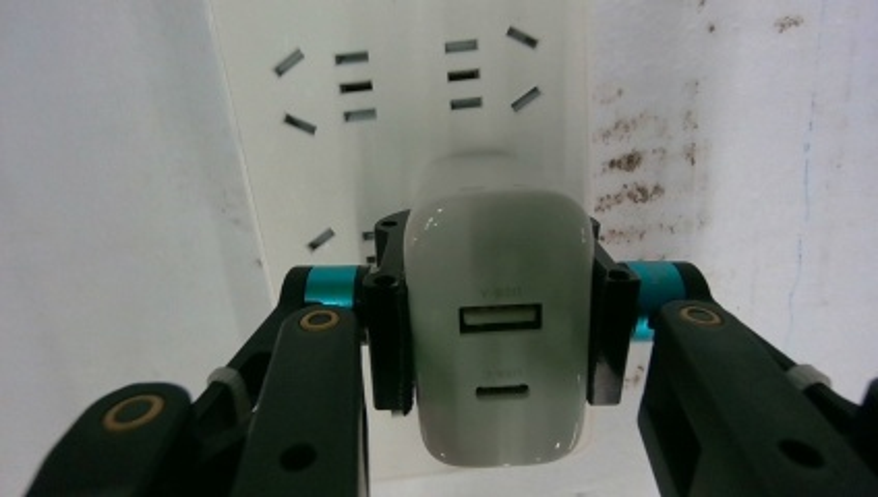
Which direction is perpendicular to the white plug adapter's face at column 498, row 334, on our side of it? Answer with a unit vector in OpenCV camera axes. x=0.03, y=0.22, z=-0.97
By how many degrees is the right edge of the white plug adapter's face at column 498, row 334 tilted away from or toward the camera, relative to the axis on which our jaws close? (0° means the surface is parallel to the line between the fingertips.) 1 degree away from the camera
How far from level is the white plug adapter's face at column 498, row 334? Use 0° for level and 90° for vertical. 3 degrees
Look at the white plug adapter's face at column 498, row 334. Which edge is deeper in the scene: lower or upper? The lower edge
